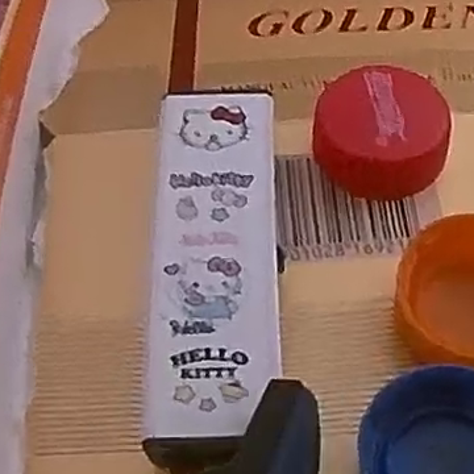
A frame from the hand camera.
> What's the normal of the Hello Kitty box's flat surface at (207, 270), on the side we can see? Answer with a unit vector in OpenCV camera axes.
(-0.04, -0.55, -0.84)
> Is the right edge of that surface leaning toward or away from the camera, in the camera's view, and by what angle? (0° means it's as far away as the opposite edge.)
Toward by 5 deg.
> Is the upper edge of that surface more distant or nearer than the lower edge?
More distant.
